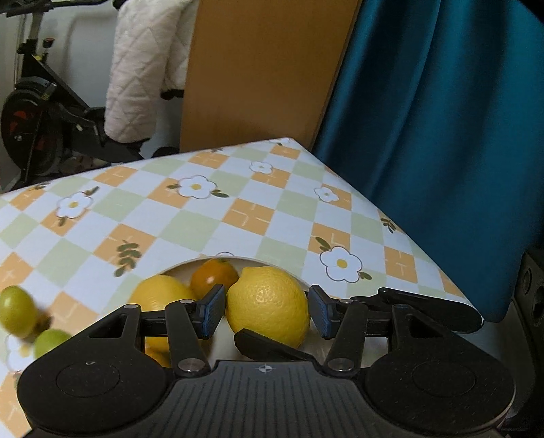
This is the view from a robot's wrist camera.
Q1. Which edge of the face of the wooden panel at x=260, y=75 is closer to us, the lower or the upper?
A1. upper

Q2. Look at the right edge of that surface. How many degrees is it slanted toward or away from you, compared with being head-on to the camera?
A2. 2 deg away

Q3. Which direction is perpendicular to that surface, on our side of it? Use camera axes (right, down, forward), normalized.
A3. [0.07, 0.68, -0.73]

